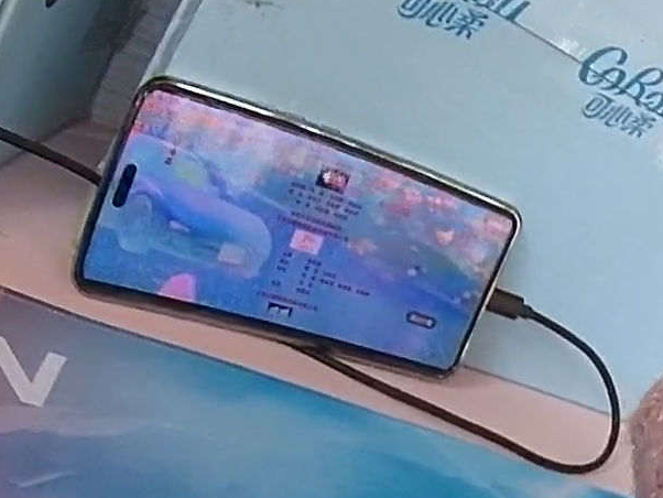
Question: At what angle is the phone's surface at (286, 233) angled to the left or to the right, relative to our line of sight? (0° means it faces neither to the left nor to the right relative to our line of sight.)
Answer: 12° right

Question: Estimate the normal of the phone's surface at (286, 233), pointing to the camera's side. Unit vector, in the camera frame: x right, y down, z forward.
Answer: (0.25, 0.15, -0.96)

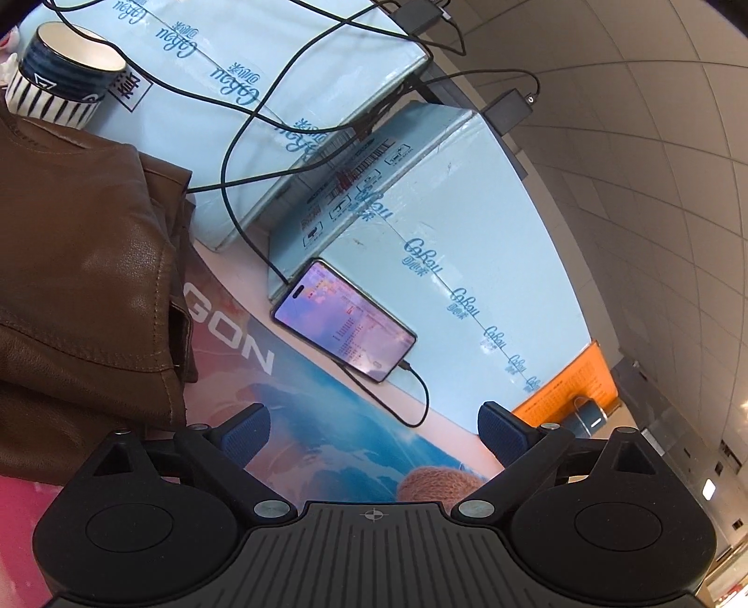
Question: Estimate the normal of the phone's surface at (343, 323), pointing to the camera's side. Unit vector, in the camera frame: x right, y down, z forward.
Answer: (0.41, 0.36, -0.84)

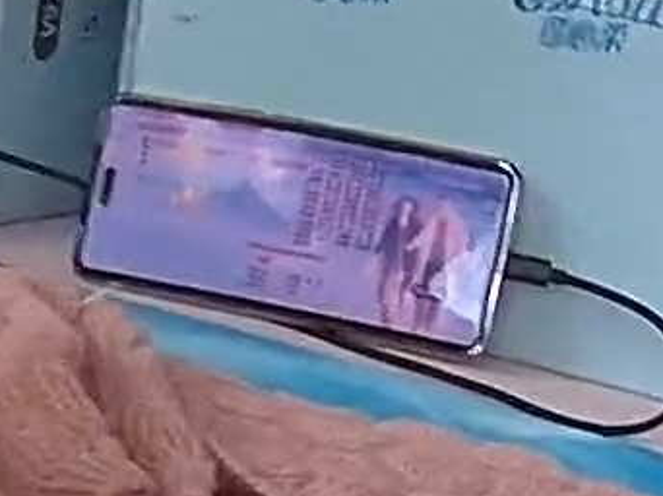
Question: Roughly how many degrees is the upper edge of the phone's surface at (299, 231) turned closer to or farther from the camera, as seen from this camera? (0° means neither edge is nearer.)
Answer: 7° farther

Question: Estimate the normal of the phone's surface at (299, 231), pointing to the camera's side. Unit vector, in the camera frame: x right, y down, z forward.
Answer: (-0.17, -0.11, -0.98)

